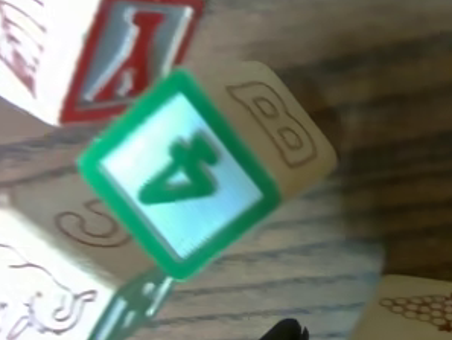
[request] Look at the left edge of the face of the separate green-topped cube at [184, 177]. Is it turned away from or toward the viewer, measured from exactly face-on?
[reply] Away from the viewer.
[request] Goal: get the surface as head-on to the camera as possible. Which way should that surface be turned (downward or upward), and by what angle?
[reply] Turn it 16° upward.
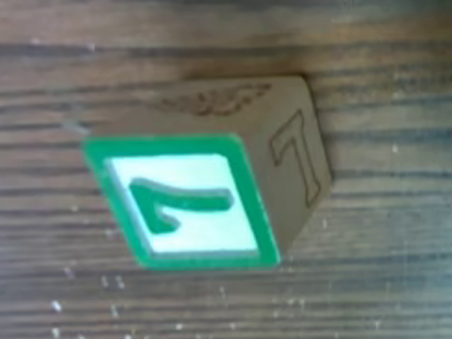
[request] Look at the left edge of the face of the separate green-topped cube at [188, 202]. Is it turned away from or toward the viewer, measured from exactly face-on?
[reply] Away from the viewer.
